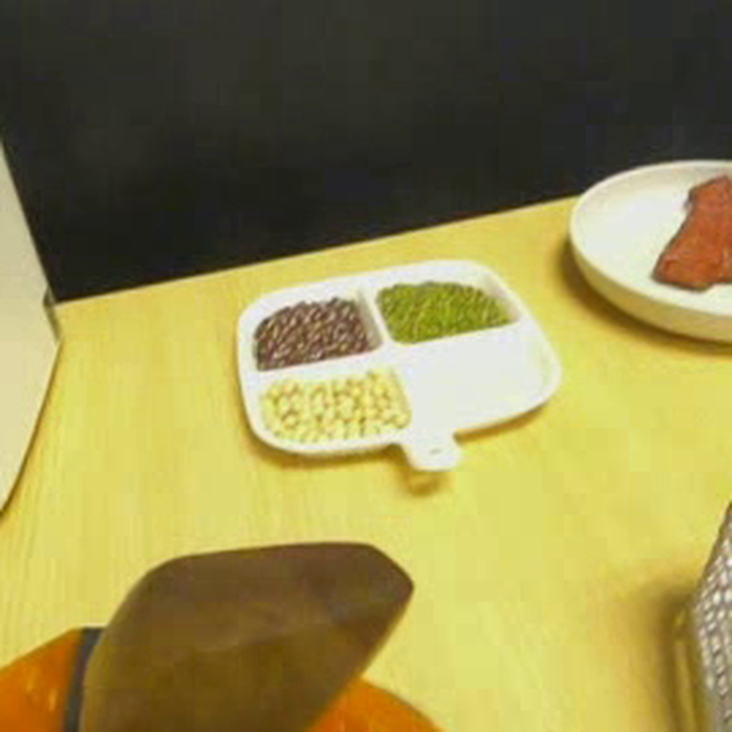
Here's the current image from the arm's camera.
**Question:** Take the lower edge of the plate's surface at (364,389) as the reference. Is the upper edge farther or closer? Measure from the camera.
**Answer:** farther

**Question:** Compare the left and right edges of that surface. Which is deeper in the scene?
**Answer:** left

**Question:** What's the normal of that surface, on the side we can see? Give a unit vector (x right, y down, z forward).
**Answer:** [-0.12, -0.79, -0.60]

